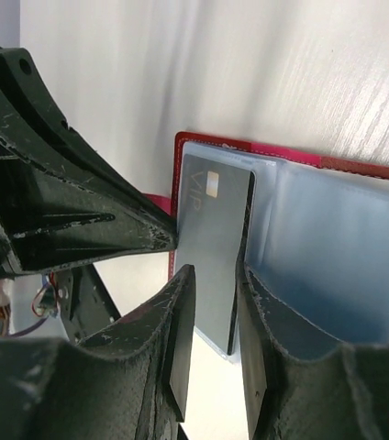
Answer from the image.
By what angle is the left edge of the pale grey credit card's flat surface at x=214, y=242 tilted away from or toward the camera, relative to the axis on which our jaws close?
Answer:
Away by 53 degrees.
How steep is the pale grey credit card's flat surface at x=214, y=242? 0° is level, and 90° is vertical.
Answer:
1 degree.
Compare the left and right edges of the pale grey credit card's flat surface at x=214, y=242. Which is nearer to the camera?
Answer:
Right.
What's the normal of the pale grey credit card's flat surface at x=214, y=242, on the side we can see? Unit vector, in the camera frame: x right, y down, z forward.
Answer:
[-0.84, 0.06, -0.54]
